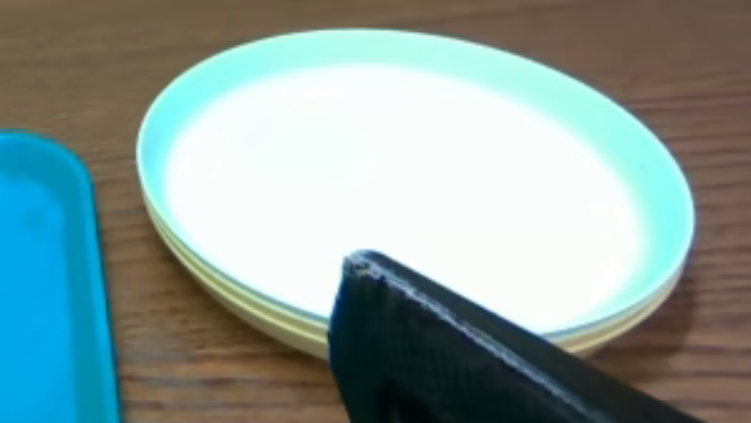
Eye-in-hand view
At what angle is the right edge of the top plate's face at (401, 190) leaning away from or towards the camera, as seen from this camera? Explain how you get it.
Normal (right, down, forward): [0.06, -0.74, -0.67]
Result: Away by 6°.
